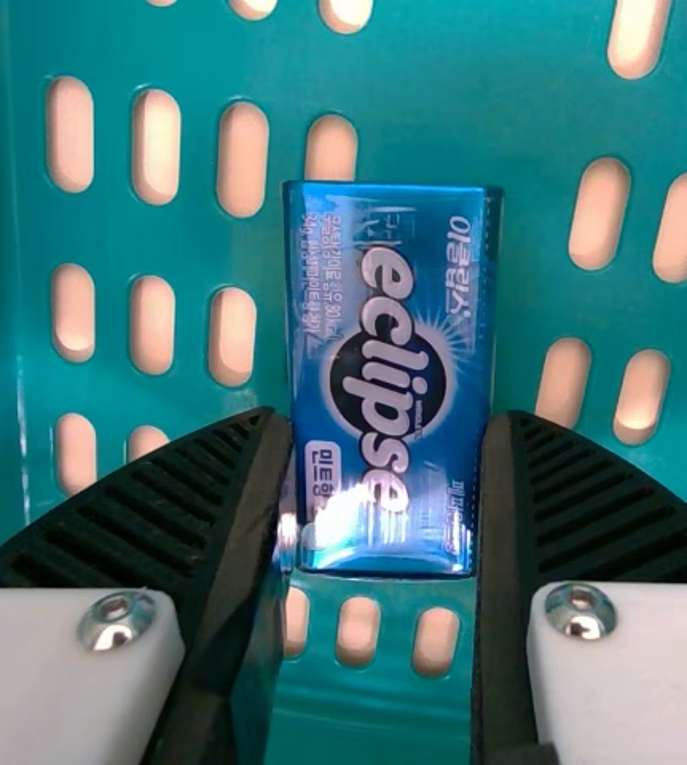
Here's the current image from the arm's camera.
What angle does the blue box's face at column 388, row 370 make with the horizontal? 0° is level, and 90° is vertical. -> 5 degrees
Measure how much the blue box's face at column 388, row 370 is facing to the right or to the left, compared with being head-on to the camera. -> left by 3 degrees
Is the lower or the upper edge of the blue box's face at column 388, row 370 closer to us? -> upper
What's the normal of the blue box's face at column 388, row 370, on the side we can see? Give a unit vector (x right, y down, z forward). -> (-0.13, 0.21, -0.97)
